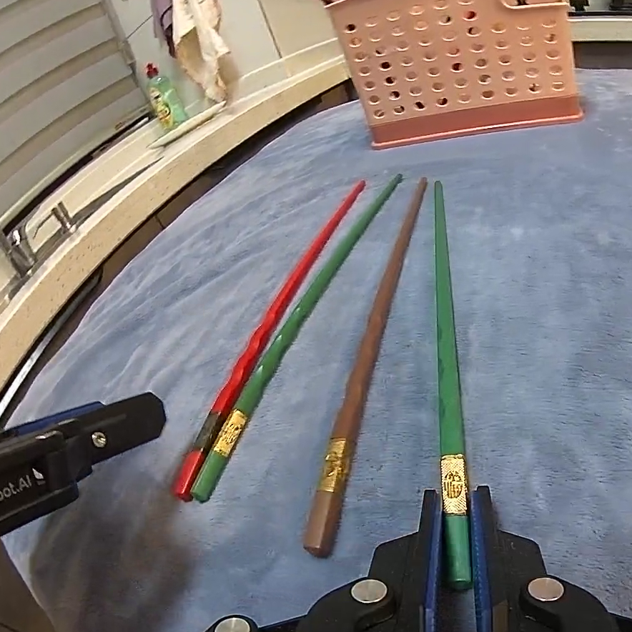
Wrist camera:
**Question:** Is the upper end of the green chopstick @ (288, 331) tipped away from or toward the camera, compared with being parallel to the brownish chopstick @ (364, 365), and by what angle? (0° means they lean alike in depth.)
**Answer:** 6 degrees toward the camera

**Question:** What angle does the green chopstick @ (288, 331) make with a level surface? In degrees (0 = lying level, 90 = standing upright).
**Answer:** 1 degree

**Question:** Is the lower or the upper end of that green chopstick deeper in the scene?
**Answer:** the upper end

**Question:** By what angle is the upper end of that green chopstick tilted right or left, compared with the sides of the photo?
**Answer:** 32 degrees right

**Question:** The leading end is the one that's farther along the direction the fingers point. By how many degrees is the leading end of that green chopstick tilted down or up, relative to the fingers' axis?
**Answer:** 39 degrees up

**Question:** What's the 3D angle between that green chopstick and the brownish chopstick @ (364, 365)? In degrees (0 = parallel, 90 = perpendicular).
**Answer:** 9 degrees

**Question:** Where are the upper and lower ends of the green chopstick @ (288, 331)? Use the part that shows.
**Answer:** (400, 174) and (196, 501)

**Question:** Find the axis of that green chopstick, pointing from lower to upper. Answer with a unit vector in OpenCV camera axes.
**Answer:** (0.42, -0.68, 0.60)

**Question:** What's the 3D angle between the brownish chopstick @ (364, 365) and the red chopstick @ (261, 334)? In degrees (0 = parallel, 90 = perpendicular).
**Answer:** 5 degrees

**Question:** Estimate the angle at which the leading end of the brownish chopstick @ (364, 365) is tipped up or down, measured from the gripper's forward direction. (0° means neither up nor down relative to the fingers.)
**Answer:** 38 degrees up

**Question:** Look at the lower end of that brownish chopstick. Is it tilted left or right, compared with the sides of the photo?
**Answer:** left

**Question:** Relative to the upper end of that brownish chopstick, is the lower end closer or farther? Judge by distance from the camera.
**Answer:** closer

